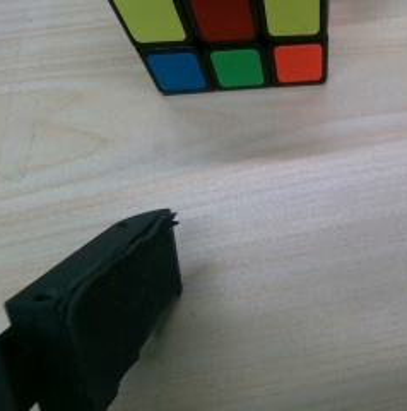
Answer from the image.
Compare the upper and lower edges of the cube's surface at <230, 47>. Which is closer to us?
upper
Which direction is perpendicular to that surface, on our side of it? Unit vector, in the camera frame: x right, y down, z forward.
x=-0.05, y=0.91, z=-0.42
